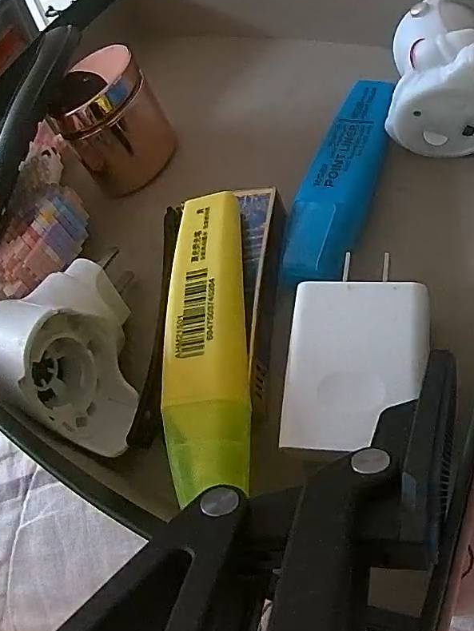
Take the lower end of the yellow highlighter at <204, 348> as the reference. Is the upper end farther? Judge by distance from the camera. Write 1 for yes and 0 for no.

1

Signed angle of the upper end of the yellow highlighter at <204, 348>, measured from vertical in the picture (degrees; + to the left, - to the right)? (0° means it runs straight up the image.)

2

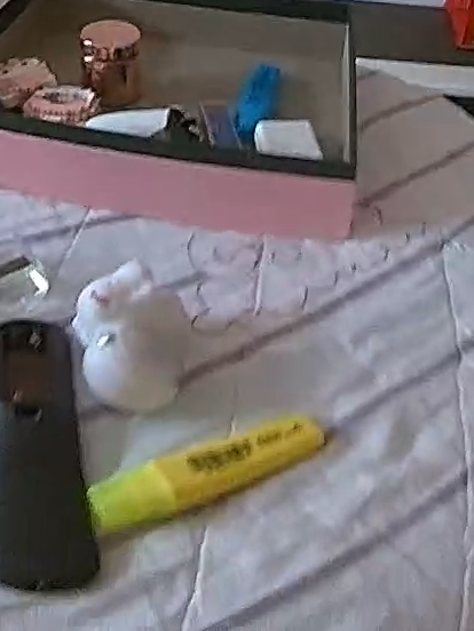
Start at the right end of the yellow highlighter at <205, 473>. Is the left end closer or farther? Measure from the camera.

Closer.

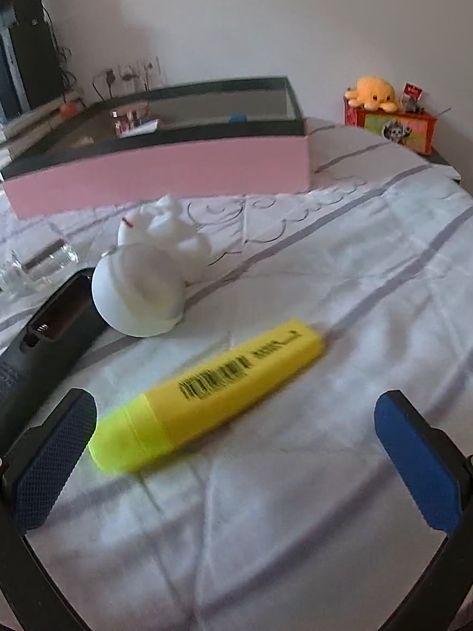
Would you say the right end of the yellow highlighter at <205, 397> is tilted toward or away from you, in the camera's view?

Away.

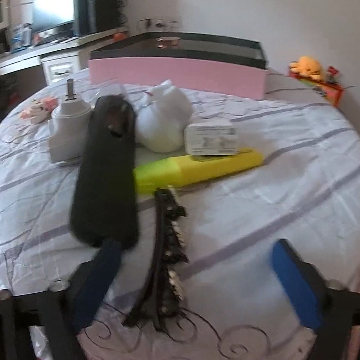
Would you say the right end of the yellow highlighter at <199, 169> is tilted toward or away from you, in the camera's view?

Away.

